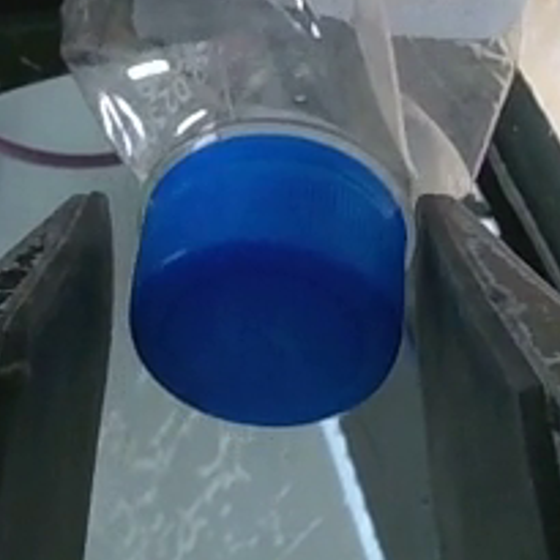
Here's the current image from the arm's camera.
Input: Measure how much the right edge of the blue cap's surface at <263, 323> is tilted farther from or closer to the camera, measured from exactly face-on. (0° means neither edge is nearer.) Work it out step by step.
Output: Normal (right, down, forward): [-0.03, 0.53, -0.84]
Result: closer by 3°
